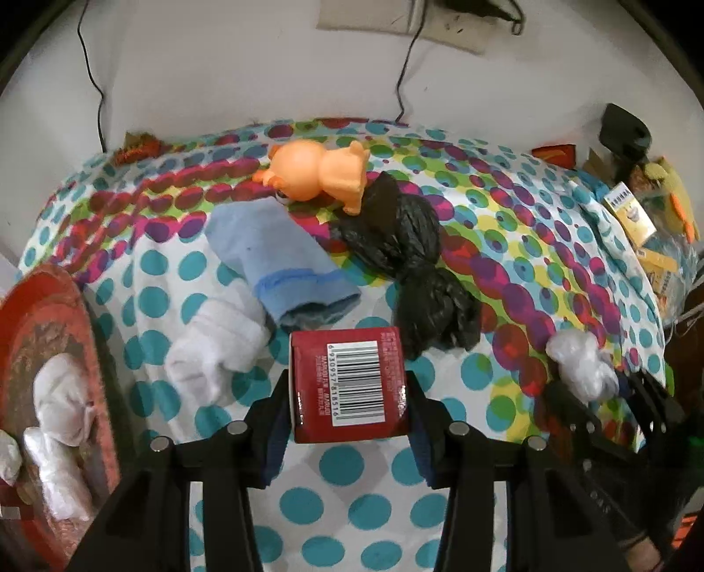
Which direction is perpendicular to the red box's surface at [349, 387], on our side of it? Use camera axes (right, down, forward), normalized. x=0.02, y=-0.43, z=-0.90
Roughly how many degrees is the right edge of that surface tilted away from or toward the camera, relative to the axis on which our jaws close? 1 degree toward the camera
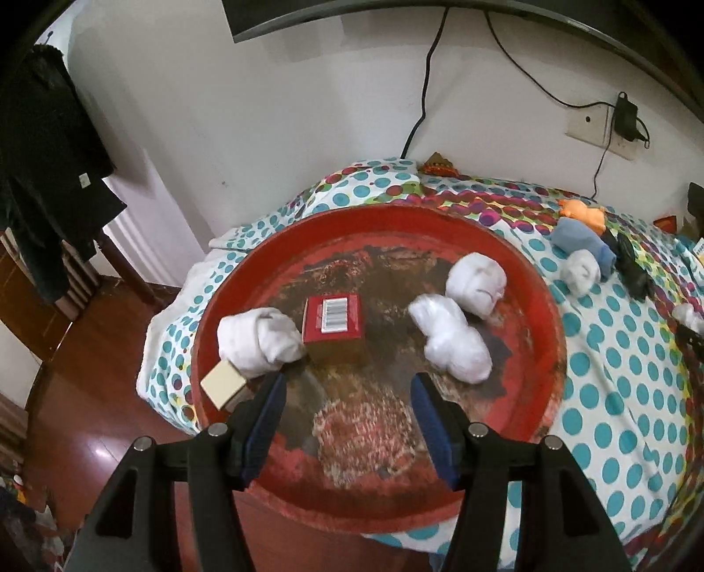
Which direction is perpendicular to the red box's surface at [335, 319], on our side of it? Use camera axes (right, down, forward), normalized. x=-0.13, y=-0.67, z=-0.73
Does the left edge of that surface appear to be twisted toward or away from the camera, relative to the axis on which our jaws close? away from the camera
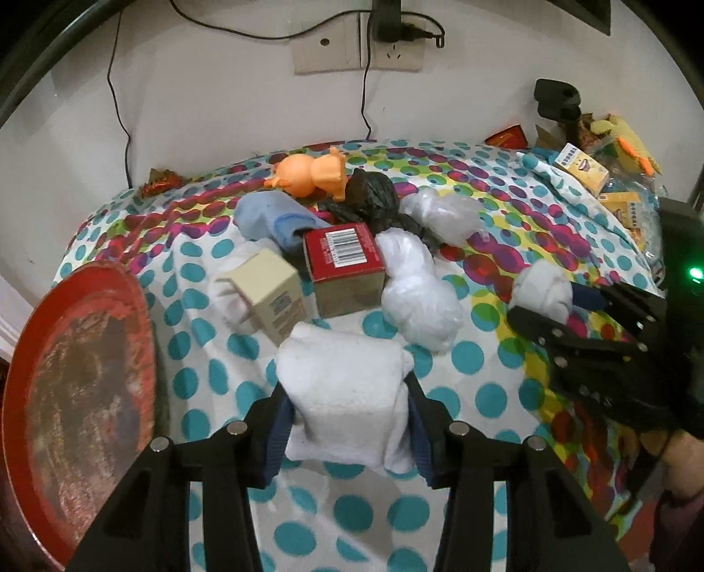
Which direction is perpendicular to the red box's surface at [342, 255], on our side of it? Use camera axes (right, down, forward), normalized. x=0.01, y=-0.58, z=-0.81
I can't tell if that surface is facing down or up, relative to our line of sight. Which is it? up
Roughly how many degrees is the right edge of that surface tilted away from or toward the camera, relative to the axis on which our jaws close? 1 degree toward the camera
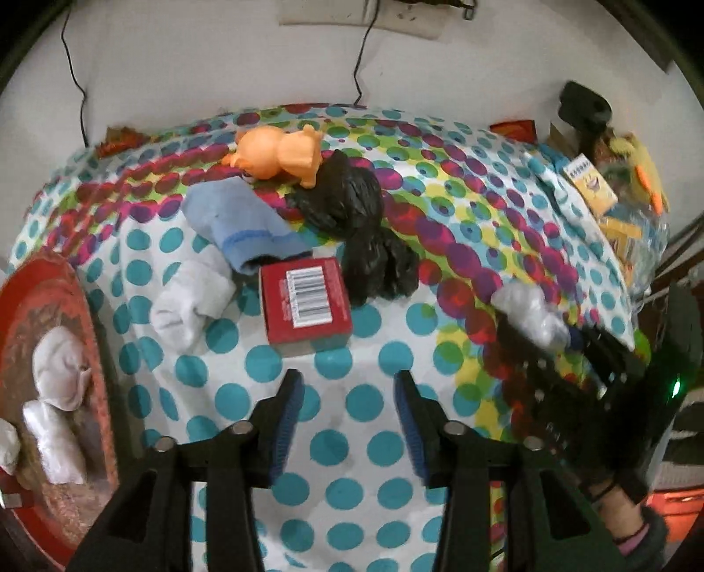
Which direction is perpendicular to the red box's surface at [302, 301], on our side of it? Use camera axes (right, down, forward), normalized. x=0.16, y=-0.38, z=-0.91
